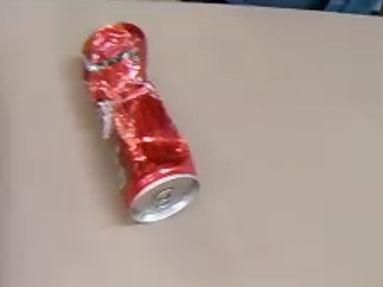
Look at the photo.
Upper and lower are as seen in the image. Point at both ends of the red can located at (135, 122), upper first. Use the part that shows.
(106, 26) and (171, 215)
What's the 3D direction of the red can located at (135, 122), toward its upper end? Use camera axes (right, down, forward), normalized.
[-0.36, -0.84, 0.41]
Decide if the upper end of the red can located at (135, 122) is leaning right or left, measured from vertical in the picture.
left
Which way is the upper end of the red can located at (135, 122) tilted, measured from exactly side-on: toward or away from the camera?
away
